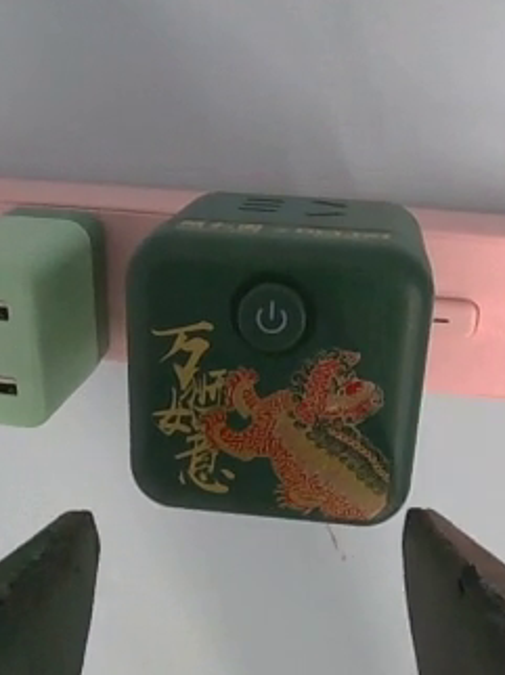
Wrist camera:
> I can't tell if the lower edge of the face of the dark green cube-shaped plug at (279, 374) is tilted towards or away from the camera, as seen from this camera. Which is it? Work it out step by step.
Normal (right, down, forward): x=-0.18, y=0.28, z=-0.94
Result: away from the camera
